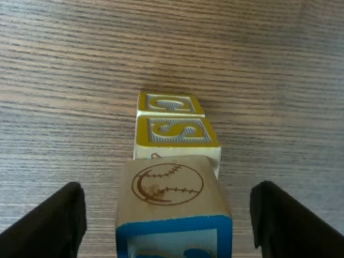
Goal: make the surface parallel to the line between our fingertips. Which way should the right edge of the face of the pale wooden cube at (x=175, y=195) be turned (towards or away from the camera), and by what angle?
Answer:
turn it 2 degrees away from the camera
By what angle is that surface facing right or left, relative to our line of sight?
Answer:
3 degrees left
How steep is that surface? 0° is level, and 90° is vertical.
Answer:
87 degrees
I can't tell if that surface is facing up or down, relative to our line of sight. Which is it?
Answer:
up
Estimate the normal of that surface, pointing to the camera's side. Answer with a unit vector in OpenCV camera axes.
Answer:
[-0.03, -0.89, -0.45]
